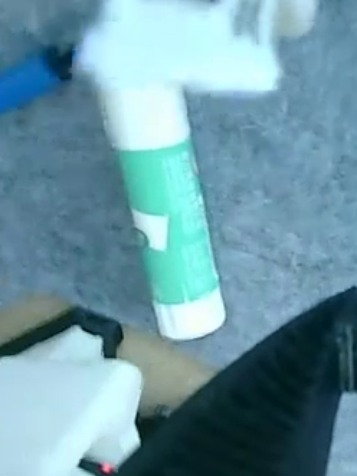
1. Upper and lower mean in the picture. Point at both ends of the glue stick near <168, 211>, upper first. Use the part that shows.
<135, 84> and <199, 337>
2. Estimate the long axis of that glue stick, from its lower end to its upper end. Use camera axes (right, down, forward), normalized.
[-0.22, -0.89, -0.41]
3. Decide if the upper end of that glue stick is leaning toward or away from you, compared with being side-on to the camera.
Toward me
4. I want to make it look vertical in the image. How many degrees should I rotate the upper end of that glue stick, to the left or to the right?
Turn it to the right by 14 deg
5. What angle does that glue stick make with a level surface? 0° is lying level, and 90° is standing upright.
1 deg
